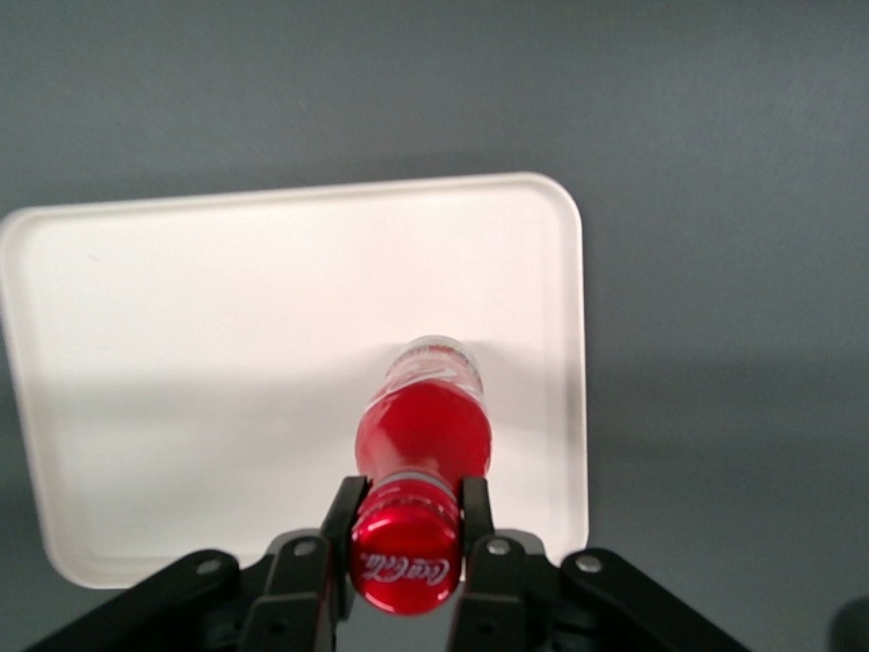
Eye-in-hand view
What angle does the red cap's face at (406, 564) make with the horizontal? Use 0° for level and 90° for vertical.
5°.
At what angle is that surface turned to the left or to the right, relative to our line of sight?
To the left by 4°.
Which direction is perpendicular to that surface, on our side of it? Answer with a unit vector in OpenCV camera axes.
[-0.01, 0.05, -1.00]
